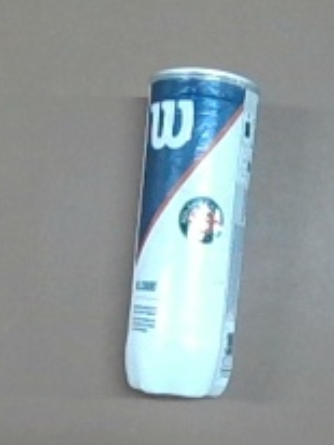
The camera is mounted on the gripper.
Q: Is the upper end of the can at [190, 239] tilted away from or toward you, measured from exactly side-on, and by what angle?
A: 4 degrees away from me
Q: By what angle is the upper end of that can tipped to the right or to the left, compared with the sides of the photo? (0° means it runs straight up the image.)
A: 6 degrees to the right
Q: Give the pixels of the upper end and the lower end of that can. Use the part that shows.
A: [207, 69] and [174, 396]
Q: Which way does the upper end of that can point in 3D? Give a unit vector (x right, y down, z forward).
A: x=0.11, y=-0.99, z=0.09
